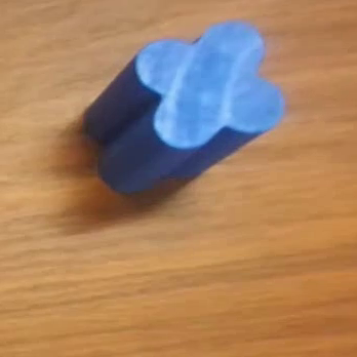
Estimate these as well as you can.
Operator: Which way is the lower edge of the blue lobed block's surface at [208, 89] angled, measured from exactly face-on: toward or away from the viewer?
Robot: Toward the viewer.
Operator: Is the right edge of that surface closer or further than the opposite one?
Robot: Further.
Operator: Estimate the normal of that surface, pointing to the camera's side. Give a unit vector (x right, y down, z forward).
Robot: [0.39, -0.30, -0.87]
